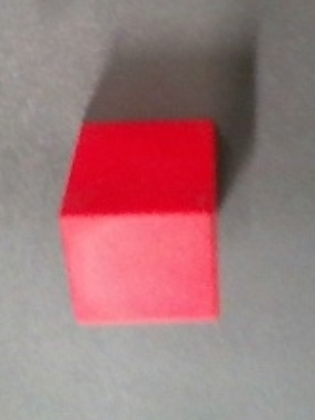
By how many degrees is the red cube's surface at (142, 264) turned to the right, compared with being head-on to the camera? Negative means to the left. -5
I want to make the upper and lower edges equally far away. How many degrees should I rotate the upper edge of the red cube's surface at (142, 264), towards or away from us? turn it away from us by 40 degrees
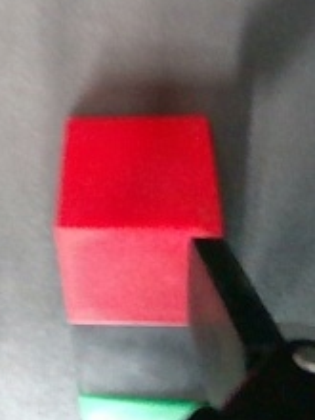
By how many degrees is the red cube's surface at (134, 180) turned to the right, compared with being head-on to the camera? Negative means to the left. -2
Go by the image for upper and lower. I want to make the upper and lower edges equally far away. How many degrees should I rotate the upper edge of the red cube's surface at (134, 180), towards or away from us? turn it towards us by 42 degrees
